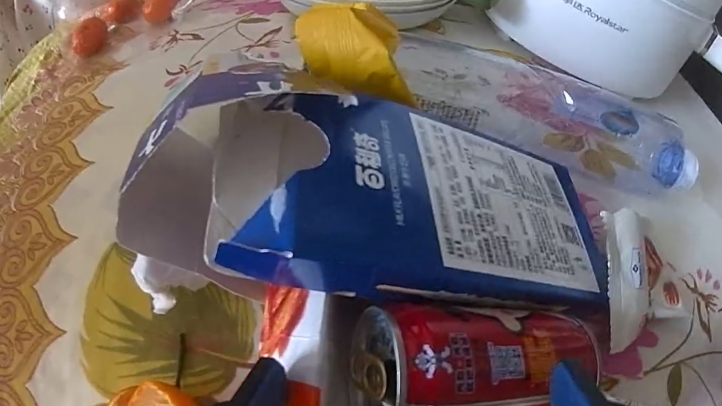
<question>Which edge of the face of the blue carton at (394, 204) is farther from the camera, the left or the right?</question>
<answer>The right edge</answer>
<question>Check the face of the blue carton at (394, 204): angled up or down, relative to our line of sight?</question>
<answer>Up</answer>
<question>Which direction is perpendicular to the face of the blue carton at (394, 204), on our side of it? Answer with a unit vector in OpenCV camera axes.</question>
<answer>[0.39, -0.58, -0.71]</answer>
